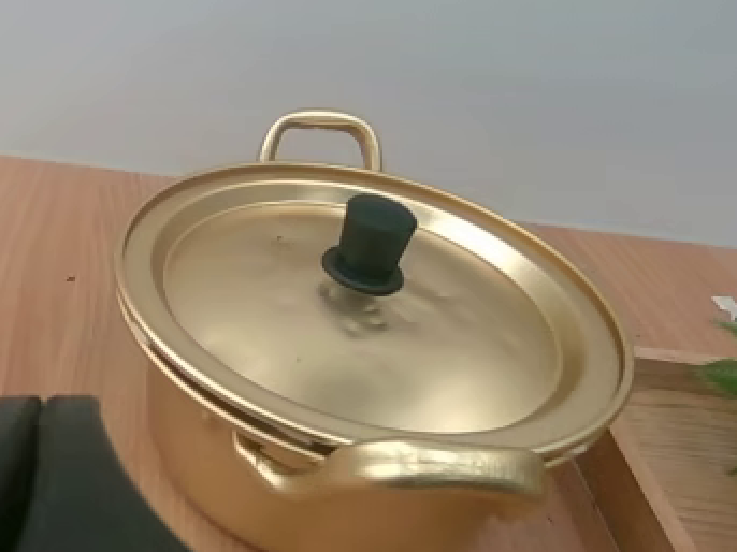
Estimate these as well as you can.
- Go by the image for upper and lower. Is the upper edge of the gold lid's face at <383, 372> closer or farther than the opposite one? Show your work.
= Normal (right, down, forward): (0.26, -0.81, -0.52)
Result: Farther
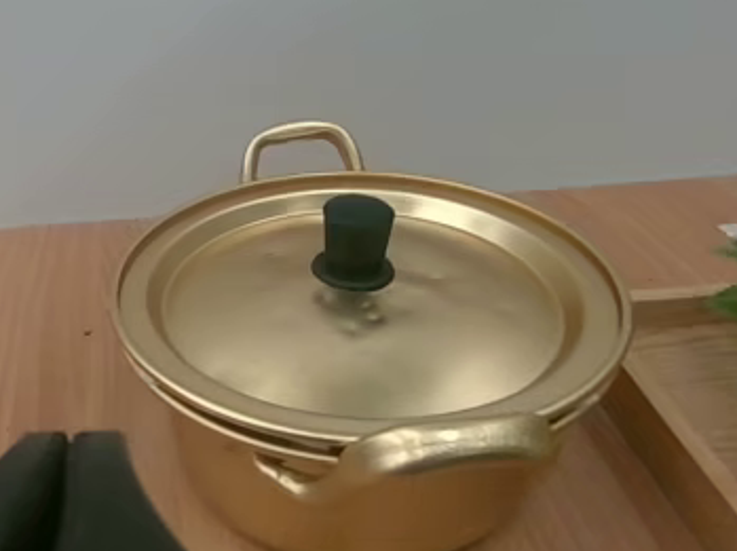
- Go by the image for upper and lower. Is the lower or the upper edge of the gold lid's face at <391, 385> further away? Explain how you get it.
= Normal (right, down, forward): (0.07, -0.85, -0.52)
Result: The upper edge
